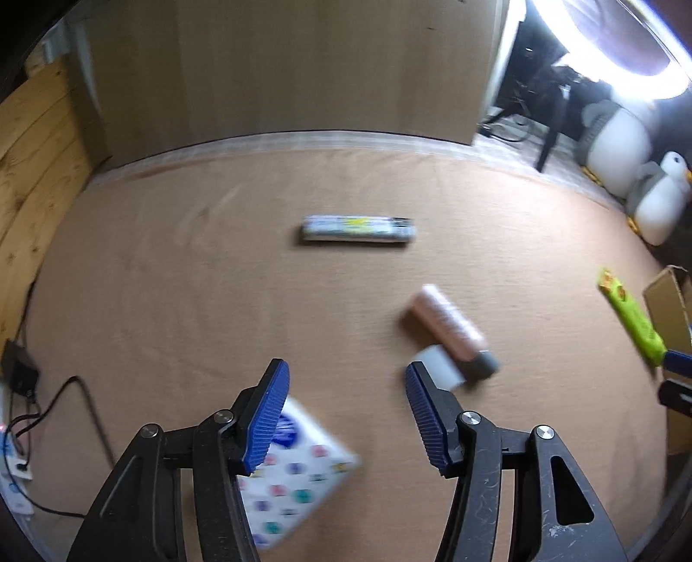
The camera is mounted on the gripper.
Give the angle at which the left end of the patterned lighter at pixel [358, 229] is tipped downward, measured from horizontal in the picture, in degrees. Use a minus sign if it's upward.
-3

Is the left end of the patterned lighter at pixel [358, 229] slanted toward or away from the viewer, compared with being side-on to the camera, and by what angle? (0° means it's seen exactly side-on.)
3 degrees toward

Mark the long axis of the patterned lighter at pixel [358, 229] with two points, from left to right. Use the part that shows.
[301, 227] and [415, 233]

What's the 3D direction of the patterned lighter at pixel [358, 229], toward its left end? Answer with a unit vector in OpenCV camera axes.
[-1.00, -0.05, -0.01]

